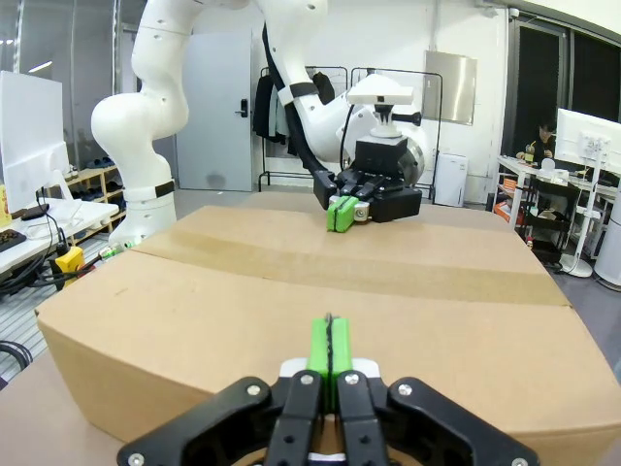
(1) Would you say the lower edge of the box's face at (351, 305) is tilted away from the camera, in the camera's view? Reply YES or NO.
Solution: NO
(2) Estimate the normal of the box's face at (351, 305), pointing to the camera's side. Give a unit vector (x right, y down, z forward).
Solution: x=0.02, y=-0.93, z=-0.37
